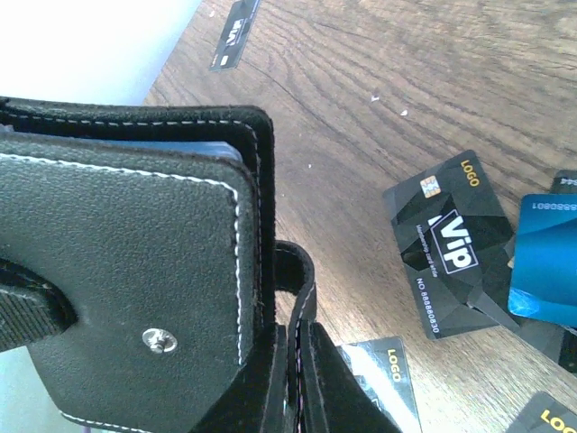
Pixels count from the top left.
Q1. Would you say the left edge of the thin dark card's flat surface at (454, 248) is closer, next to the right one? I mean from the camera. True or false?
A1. False

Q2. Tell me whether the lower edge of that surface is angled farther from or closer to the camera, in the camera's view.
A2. Closer to the camera

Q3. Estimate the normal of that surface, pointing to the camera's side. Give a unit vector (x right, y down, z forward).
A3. [-0.65, -0.26, -0.71]

